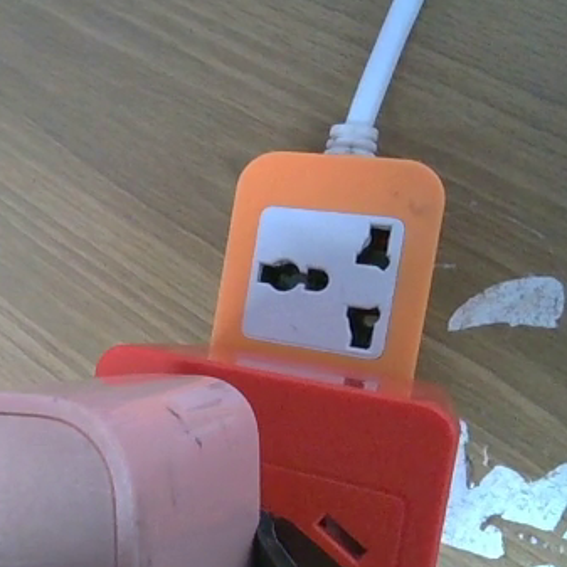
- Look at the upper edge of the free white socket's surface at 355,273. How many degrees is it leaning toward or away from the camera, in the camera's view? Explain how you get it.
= Normal (right, down, forward): x=-0.11, y=-0.08, z=-0.99
Result: away by 6°
